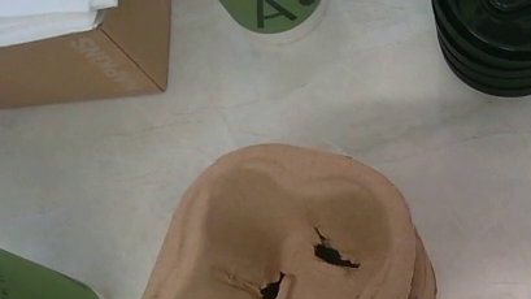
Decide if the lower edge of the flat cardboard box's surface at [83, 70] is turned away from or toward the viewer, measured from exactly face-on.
Away from the viewer
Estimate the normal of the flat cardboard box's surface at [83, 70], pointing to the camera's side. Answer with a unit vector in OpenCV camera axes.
(-0.03, 0.90, -0.43)
